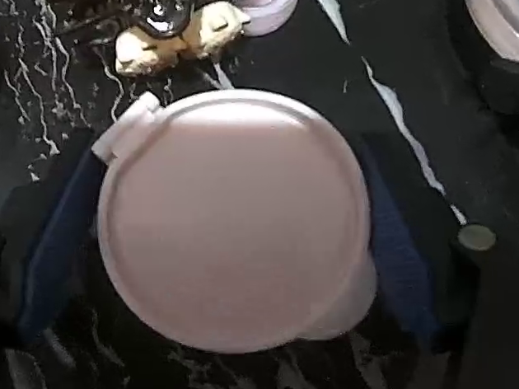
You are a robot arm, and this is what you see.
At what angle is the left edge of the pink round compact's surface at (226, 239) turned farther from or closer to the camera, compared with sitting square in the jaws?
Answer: farther by 7°
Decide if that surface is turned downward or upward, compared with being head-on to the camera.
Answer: up
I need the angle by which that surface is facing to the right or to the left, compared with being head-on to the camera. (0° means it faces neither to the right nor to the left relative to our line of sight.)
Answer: left by 7°
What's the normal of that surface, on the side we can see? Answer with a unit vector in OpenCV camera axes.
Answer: x=-0.06, y=-0.24, z=-0.97
